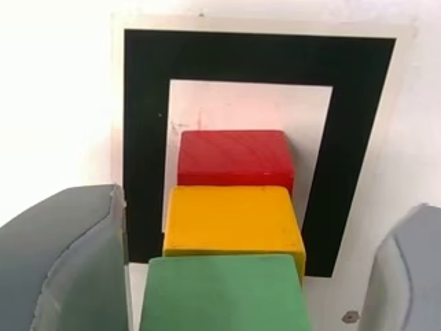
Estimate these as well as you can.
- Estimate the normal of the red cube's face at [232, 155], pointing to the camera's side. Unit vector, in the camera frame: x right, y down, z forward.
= x=0.02, y=-0.90, z=-0.43
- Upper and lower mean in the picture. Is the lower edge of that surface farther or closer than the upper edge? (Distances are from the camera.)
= Closer
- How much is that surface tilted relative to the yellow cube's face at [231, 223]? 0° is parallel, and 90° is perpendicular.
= 2 degrees
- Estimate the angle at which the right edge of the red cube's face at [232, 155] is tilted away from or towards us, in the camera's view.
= 3 degrees away
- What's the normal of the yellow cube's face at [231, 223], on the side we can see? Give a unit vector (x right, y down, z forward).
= x=0.00, y=-0.92, z=-0.39
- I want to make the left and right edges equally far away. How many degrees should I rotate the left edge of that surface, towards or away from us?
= Turn it 2 degrees away from us
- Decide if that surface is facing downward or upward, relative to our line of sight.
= Up
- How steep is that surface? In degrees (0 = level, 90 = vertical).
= 88 degrees
